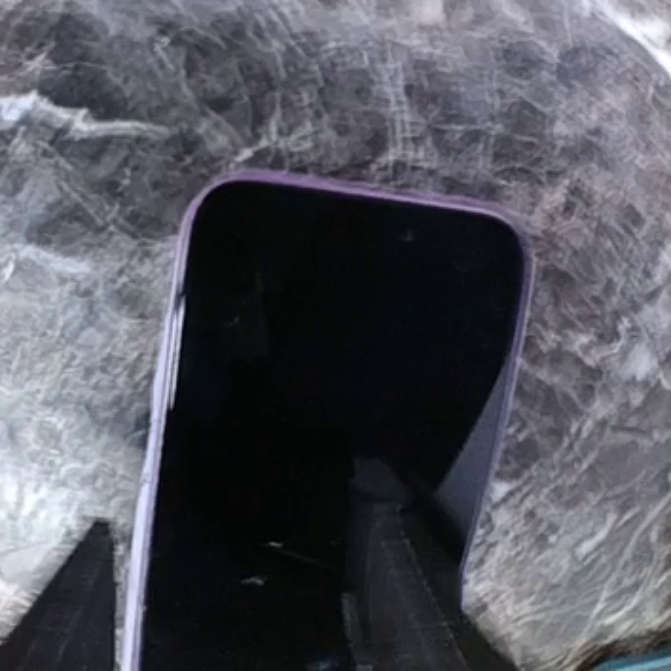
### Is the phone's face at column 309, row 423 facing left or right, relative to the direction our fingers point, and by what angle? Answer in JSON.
{"direction": "right", "degrees": 4}

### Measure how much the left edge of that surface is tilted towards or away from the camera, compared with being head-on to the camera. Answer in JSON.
{"direction": "towards", "degrees": 10}

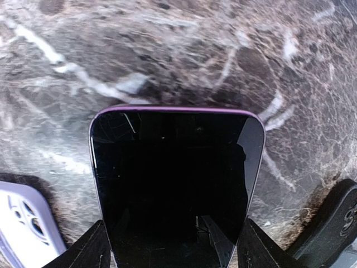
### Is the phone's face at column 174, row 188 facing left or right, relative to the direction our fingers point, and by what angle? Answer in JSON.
{"direction": "right", "degrees": 3}

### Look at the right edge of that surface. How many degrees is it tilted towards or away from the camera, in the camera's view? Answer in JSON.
{"direction": "away", "degrees": 4}

